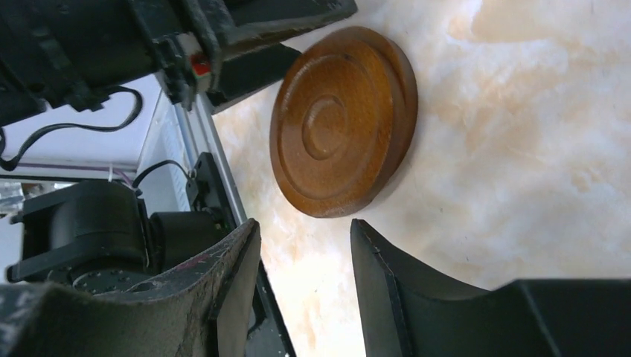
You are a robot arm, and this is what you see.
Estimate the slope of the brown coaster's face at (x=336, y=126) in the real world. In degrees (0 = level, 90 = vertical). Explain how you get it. Normal (right, down, forward): [-0.73, 0.00, -0.68]
Up: [-0.76, -0.04, -0.65]
Result: 3 deg.
